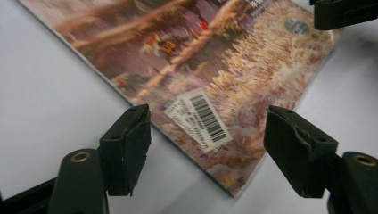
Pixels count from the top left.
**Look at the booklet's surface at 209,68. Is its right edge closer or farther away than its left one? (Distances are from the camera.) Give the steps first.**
Normal (right, down, forward): (0.14, -0.45, -0.88)
Result: farther away

